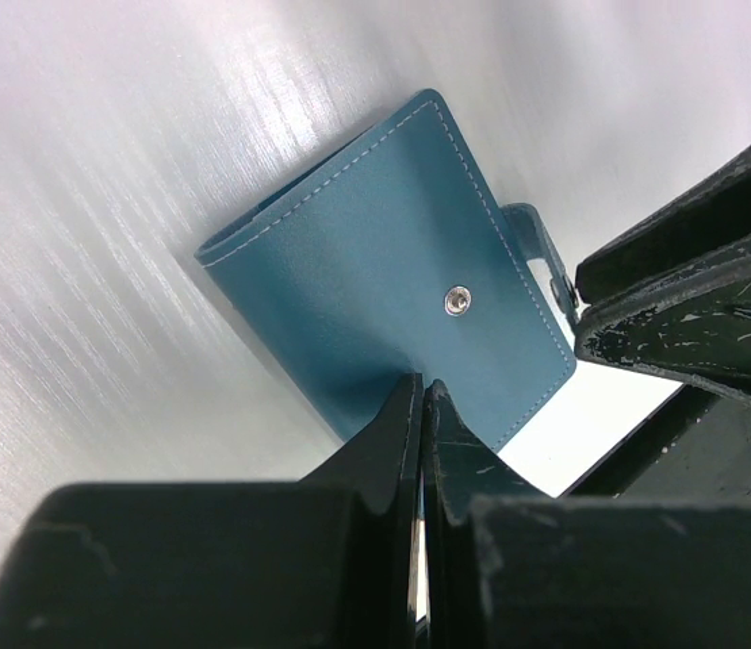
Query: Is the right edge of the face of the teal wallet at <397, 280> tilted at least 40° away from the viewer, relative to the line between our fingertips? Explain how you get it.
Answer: Normal (right, down, forward): [0.39, 0.23, -0.89]
Line between the fingertips: [1.00, 0.00, -0.10]
Result: No.
